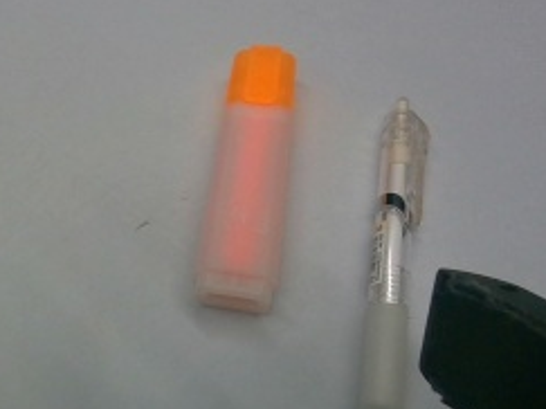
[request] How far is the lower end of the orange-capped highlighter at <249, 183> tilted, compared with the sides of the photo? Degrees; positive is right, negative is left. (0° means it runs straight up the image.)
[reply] -7
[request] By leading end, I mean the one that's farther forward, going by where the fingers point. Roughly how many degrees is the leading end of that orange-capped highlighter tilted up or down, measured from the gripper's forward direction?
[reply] 43° up
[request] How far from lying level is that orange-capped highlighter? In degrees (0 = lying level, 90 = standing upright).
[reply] 3°
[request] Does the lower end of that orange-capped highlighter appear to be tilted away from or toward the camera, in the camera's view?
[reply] Toward
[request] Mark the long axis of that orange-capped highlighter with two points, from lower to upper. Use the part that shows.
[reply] <234, 309> and <265, 46>
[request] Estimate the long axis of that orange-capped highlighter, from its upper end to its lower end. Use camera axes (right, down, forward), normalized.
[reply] [-0.06, 0.81, -0.59]
